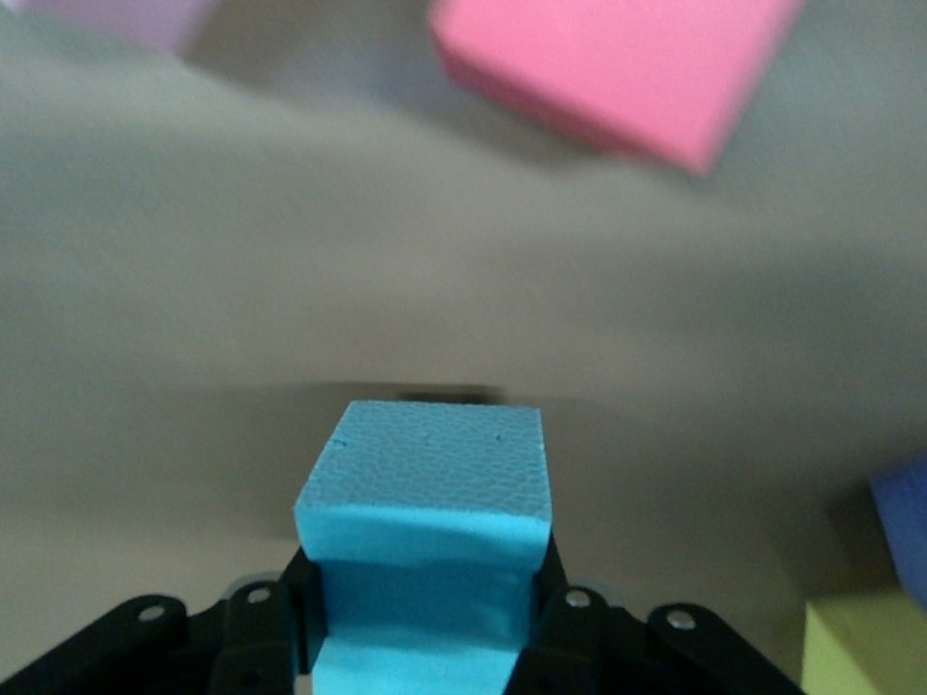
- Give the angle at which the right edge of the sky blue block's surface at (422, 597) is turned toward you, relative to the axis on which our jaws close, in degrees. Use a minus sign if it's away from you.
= 3
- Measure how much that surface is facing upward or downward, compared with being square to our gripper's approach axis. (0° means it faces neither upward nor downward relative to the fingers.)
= down by 13°
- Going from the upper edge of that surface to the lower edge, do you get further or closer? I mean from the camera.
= further
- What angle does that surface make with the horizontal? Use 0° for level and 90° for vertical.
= 5°
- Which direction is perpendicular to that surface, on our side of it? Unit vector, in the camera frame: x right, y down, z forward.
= (-0.06, 0.30, -0.95)
